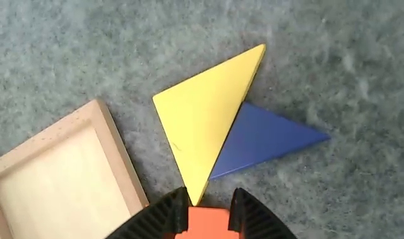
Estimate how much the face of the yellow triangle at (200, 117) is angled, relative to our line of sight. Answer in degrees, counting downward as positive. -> -3
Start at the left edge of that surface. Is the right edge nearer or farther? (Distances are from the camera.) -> Nearer.
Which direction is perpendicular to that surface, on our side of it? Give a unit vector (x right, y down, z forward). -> x=-0.27, y=-0.05, z=-0.96
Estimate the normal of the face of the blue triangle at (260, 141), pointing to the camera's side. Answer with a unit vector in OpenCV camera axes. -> x=-0.31, y=-0.09, z=-0.95
